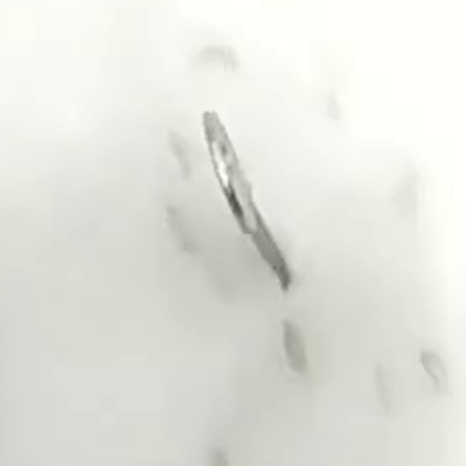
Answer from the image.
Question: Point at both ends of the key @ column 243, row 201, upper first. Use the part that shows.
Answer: column 201, row 113 and column 286, row 291

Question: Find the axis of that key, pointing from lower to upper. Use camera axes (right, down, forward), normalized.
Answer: [-0.42, -0.91, -0.02]

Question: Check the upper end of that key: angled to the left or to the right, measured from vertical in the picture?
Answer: Left.

